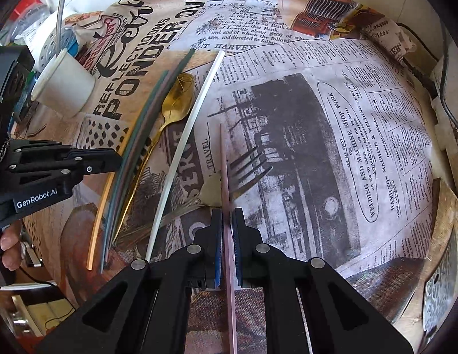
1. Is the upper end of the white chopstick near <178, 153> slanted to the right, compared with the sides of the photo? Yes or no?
Yes
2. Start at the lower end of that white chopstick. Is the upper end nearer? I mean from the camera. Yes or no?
No
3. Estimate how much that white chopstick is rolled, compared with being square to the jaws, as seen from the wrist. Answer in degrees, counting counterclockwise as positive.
-19
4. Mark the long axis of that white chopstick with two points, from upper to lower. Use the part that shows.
<223, 50> and <146, 261>
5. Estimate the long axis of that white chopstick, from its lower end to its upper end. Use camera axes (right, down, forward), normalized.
[0.30, -0.95, 0.12]
